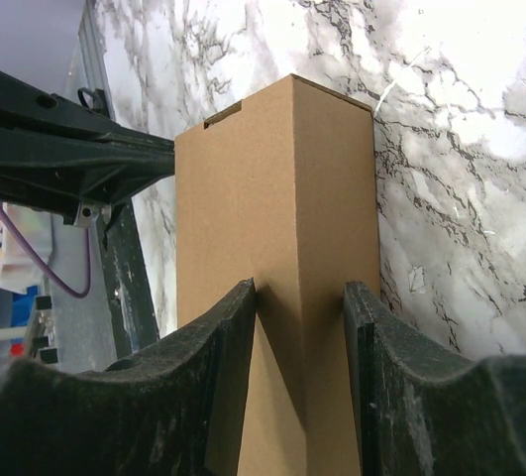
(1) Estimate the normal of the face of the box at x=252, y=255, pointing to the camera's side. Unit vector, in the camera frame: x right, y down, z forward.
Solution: x=-0.79, y=-0.01, z=-0.62
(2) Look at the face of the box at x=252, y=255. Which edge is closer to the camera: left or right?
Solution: right
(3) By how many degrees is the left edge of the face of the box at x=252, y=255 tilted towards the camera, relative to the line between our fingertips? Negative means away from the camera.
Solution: -45
